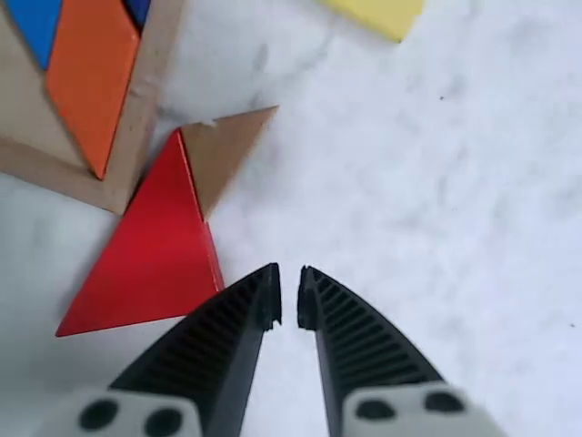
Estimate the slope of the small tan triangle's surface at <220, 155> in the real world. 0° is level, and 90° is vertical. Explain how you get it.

Normal (right, down, forward): (0.07, 0.26, -0.96)
Up: (0.03, 0.27, -0.96)
Result: 3 deg

